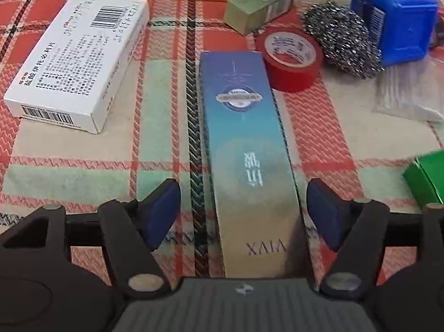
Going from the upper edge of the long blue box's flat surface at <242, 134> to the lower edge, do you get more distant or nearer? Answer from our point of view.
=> nearer
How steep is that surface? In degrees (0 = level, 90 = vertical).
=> 2 deg
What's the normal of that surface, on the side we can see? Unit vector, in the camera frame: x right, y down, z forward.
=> [0.04, -0.48, -0.87]
